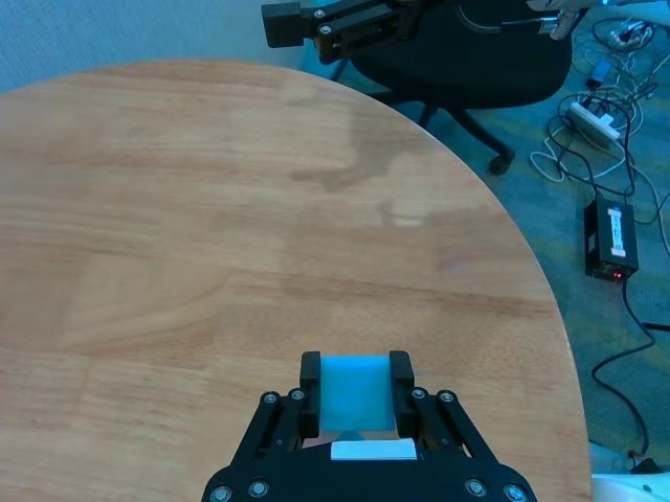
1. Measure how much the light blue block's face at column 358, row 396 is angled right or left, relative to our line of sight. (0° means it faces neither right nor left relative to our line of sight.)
3 deg right.
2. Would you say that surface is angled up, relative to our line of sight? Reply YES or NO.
YES
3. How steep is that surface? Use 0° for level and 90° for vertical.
2 deg.
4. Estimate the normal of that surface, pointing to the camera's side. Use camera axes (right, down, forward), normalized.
x=0.00, y=-0.48, z=-0.88
